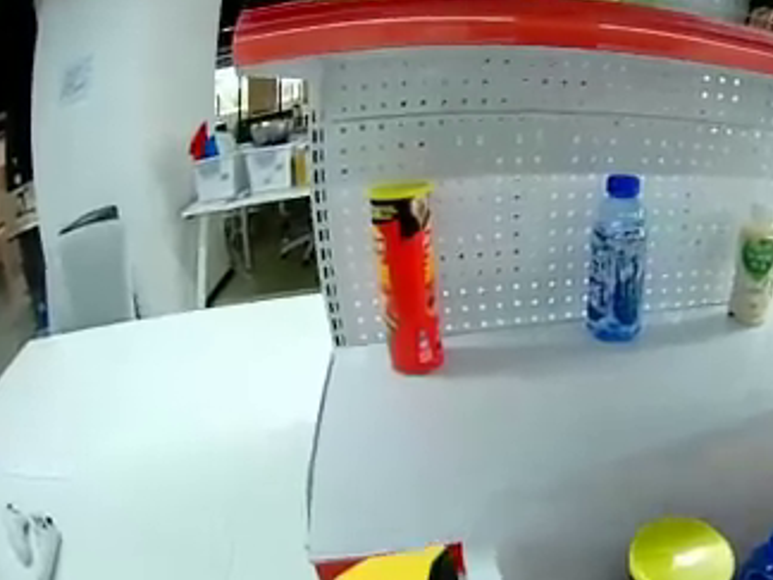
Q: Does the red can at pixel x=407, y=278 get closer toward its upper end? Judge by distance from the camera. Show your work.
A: Ends: upper x=400, y=182; lower x=420, y=374
Axis, lower to upper (right, down, forward): x=-0.13, y=-0.92, z=-0.36
Result: yes
